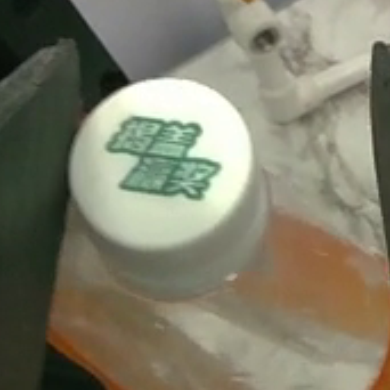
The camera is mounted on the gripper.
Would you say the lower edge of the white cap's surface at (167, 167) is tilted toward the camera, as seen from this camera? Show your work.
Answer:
Normal (right, down, forward): [-0.13, -0.32, -0.94]
Result: yes
